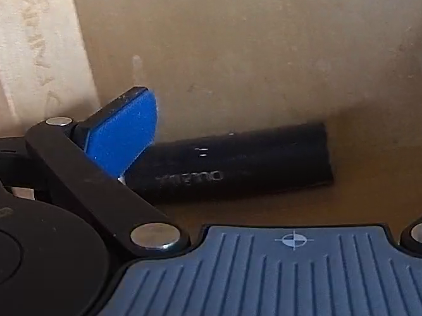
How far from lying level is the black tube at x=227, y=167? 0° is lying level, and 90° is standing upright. 2 degrees
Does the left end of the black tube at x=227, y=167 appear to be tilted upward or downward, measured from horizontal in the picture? downward
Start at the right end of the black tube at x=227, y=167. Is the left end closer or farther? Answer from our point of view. farther
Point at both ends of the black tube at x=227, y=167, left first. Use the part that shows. x=125, y=180 and x=329, y=149
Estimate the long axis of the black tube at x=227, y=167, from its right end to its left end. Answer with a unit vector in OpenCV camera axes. x=-0.96, y=0.16, z=0.23
